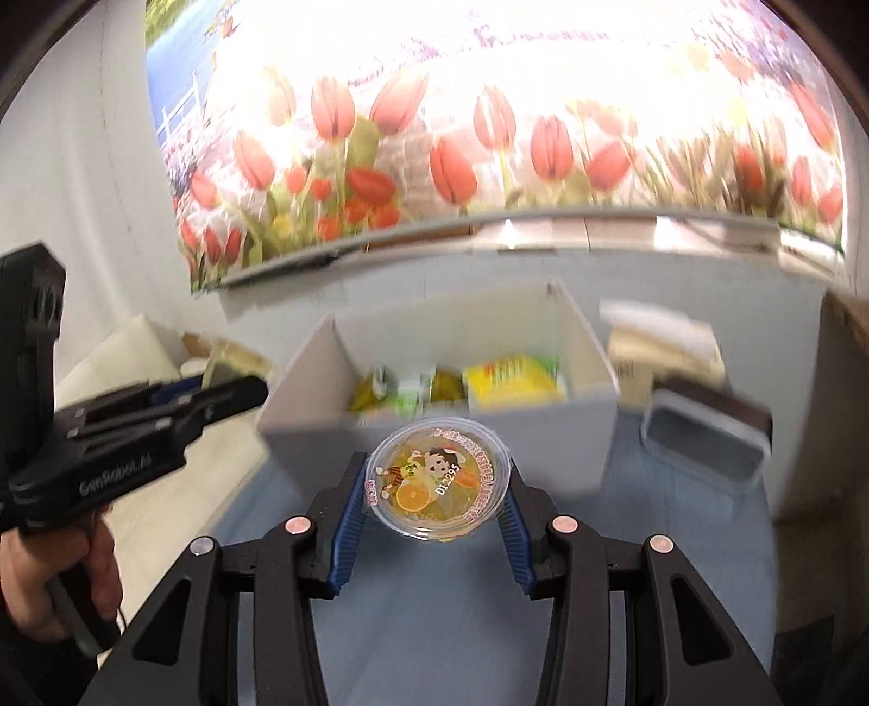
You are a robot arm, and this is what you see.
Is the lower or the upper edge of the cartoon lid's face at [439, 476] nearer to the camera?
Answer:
Lower.
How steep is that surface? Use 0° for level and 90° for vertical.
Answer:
16 degrees.
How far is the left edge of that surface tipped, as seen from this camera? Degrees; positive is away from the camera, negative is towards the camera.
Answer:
7
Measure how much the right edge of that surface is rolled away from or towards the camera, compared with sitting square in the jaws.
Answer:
8 degrees towards.
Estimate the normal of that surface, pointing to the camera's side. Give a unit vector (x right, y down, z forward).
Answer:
[-0.12, -0.66, -0.74]
